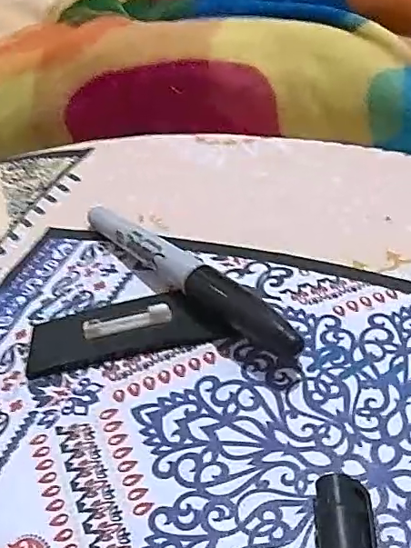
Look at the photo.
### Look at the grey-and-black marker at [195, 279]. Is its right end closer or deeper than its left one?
Closer

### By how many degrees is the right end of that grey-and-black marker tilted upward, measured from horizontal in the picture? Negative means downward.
-34

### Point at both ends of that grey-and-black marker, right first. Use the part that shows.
[298, 353] and [89, 210]

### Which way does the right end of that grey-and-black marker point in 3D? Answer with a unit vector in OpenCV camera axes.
[0.60, 0.42, -0.68]

